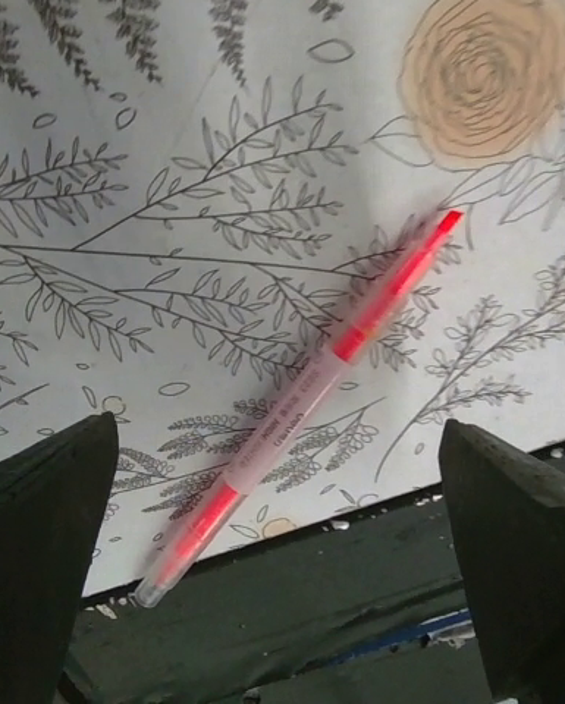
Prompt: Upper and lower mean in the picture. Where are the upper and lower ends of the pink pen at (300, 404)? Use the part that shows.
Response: (456, 209) and (140, 604)

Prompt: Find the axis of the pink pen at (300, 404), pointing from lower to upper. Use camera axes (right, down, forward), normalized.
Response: [0.59, -0.77, -0.26]

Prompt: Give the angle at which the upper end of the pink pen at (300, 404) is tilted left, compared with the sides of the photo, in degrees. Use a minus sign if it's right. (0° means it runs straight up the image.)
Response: -39

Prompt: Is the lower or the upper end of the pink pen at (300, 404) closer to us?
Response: Upper

